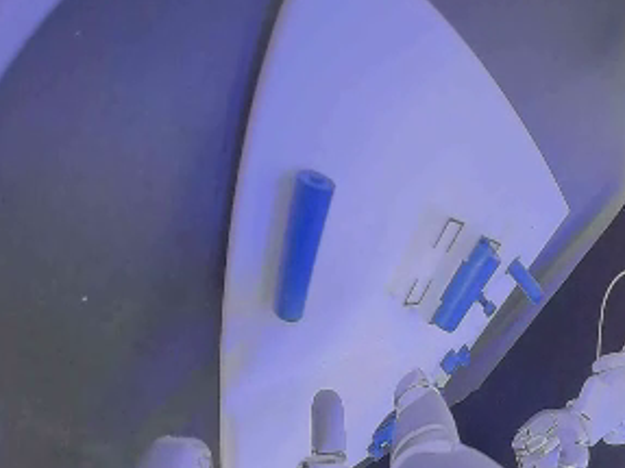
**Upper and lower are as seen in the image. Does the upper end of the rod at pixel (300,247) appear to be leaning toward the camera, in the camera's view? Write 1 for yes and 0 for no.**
1

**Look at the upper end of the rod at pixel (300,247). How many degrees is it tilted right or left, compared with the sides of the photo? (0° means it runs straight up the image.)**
right by 12°

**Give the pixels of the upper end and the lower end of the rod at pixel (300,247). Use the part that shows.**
(317,172) and (286,321)

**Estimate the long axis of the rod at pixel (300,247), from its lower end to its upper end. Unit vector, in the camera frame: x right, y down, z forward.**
(0.24, -0.88, -0.40)

